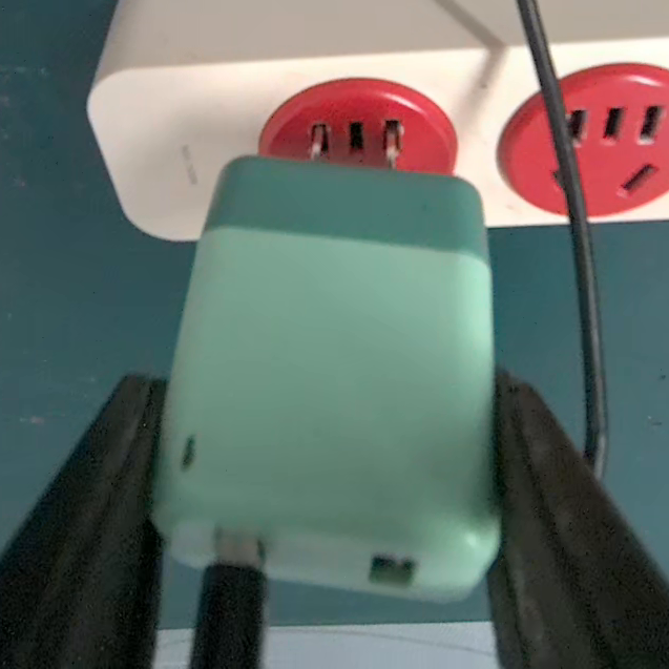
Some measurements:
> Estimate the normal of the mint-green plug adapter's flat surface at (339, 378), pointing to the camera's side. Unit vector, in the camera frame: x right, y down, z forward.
(0.02, -0.30, -0.96)
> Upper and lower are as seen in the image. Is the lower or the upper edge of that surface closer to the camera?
lower
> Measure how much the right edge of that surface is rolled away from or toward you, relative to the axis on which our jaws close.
away by 1 degree
